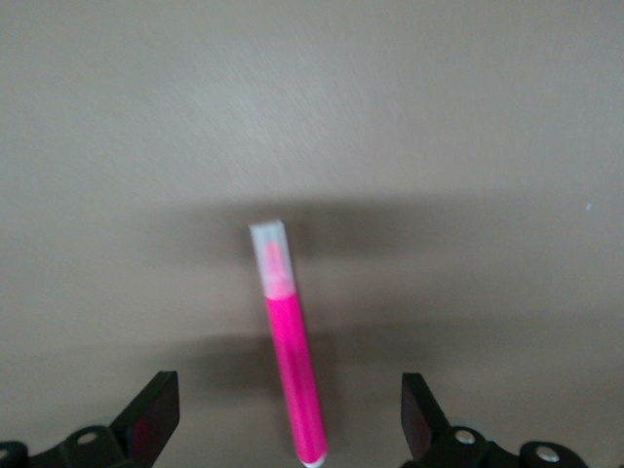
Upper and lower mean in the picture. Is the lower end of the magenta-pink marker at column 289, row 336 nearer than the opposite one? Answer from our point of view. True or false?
false
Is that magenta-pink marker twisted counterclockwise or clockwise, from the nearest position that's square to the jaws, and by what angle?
counterclockwise by 10 deg
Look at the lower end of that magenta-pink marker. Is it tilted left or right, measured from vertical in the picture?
right
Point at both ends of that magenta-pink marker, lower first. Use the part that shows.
column 317, row 467 and column 264, row 222
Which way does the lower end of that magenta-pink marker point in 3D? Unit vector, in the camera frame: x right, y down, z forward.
(0.19, 0.97, 0.13)
